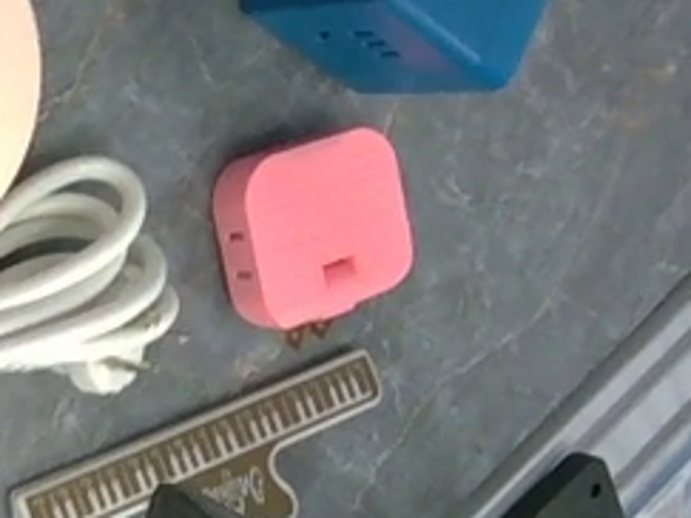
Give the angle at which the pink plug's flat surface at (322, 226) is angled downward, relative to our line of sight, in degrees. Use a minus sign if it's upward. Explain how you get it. Normal (right, down, forward): x=0.71, y=0.02, z=-0.71
Result: 0
